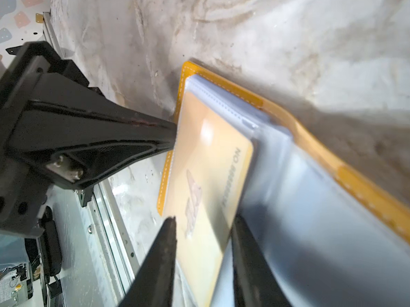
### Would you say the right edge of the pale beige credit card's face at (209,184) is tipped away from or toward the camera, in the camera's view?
Toward

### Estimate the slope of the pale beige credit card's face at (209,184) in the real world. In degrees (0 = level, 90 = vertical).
10°

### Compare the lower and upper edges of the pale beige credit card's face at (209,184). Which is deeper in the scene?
Lower

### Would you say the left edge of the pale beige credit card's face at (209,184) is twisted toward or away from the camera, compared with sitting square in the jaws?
Away

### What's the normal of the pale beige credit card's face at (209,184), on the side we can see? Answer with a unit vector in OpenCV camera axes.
[-0.84, 0.11, -0.53]

